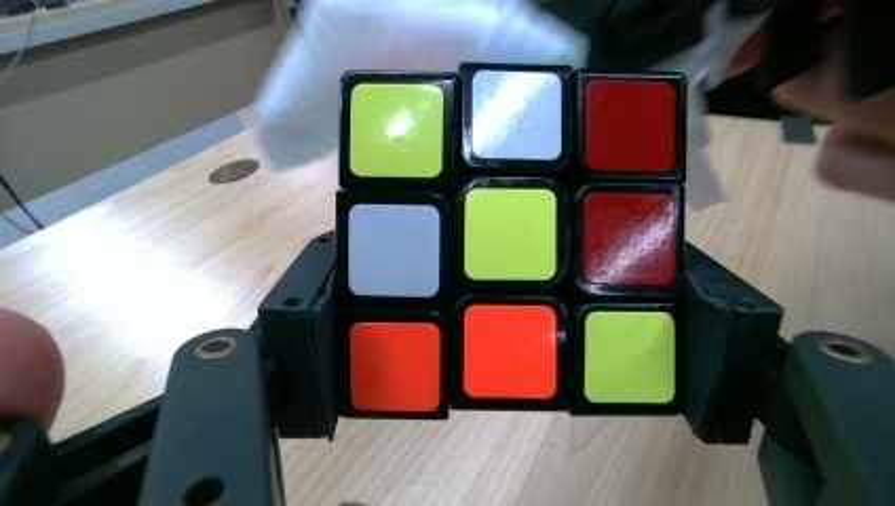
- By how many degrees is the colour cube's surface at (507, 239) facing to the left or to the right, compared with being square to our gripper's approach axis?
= left by 1 degree
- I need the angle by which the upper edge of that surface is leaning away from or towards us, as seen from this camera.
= towards by 1 degree
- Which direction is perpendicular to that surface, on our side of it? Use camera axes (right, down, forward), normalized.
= [-0.02, 0.04, -1.00]
